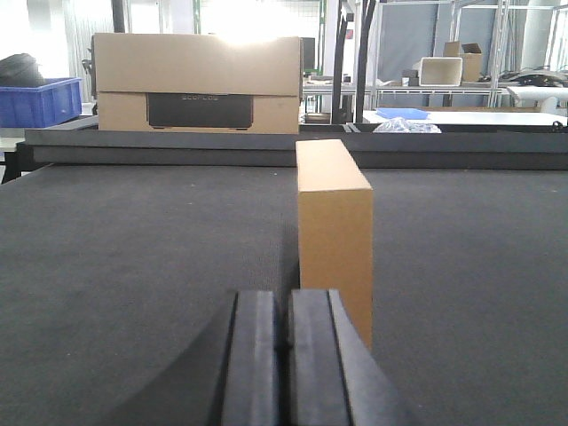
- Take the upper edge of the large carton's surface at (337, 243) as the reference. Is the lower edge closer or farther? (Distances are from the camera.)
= farther
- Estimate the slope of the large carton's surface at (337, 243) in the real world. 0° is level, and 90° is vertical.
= 89°
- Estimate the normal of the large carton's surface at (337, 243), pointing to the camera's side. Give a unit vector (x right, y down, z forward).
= [-0.03, 0.31, -0.95]
